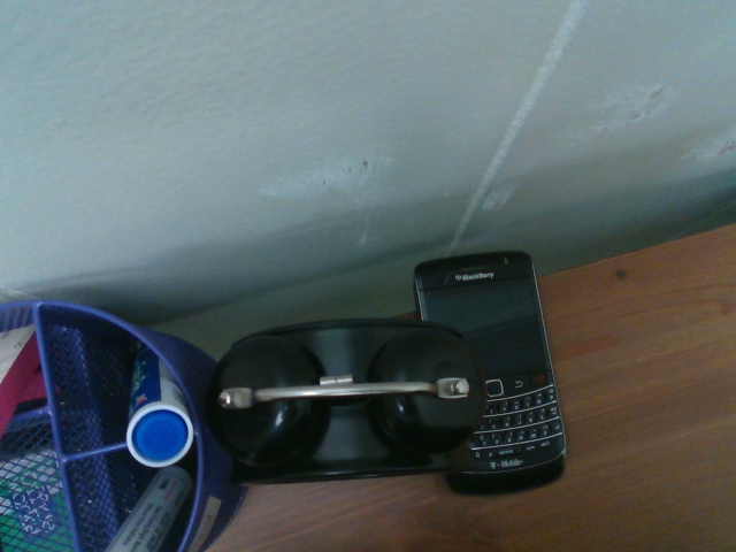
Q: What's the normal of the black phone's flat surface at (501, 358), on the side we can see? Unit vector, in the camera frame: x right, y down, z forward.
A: x=0.00, y=-0.21, z=-0.98
